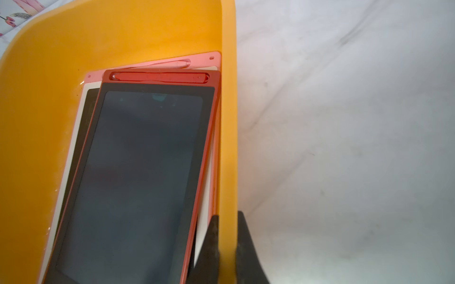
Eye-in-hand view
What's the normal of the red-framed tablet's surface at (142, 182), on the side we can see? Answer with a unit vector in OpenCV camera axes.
x=-0.20, y=-0.19, z=-0.96

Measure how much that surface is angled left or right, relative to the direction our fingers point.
17 deg left

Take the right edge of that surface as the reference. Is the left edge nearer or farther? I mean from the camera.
farther

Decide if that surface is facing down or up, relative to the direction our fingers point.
up

